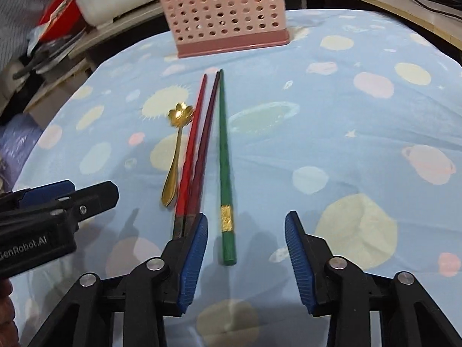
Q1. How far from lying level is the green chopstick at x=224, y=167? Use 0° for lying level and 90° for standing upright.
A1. 1 degree

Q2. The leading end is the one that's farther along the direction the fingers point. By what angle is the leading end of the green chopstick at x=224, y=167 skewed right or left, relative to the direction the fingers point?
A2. 7 degrees left

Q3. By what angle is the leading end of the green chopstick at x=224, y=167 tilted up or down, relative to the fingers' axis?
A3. 33 degrees up

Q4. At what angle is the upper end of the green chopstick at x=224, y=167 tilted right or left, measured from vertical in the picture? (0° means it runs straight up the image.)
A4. 3 degrees left

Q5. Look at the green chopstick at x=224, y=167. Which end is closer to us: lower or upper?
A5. the lower end

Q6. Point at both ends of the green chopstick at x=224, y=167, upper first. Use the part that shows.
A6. x=221, y=69 and x=230, y=265

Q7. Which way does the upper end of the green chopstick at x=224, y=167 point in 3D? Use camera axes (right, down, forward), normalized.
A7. [-0.05, -0.77, 0.64]

